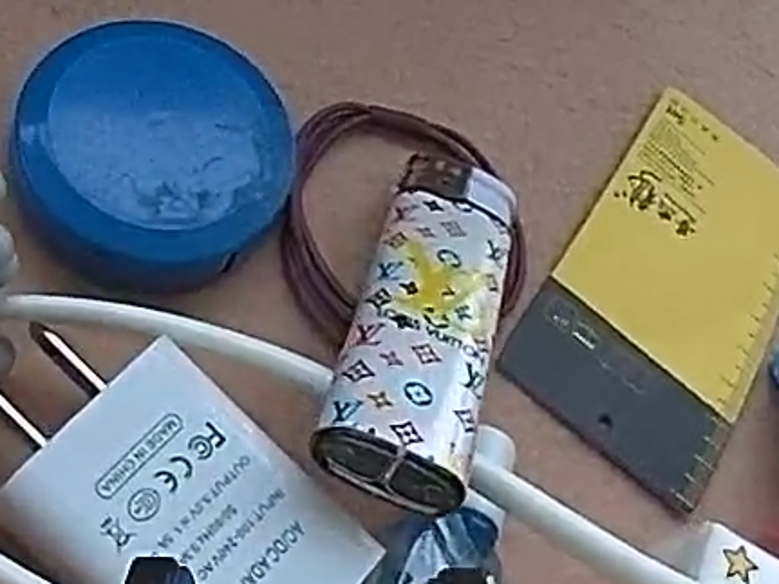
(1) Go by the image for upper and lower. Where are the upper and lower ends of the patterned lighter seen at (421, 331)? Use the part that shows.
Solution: (462, 159) and (379, 502)
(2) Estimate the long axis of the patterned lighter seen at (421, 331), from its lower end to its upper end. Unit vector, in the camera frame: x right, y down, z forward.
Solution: [0.17, -0.57, 0.81]
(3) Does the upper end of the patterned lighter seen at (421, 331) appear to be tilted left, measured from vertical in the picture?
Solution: no
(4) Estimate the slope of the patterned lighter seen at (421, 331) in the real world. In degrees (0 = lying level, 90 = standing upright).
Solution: 22°
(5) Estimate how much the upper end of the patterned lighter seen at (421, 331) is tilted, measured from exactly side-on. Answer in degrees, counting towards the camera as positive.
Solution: -54
